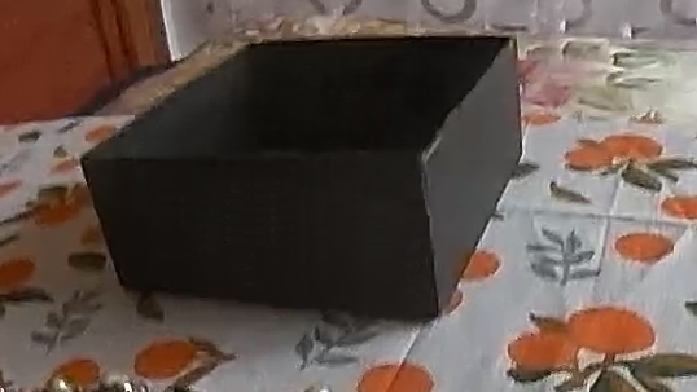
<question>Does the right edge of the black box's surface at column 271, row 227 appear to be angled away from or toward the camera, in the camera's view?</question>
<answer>Toward the camera.</answer>
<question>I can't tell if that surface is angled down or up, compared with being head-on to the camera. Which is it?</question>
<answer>Down.</answer>
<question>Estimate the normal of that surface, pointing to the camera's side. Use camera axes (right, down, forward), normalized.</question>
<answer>[-0.37, 0.47, -0.80]</answer>
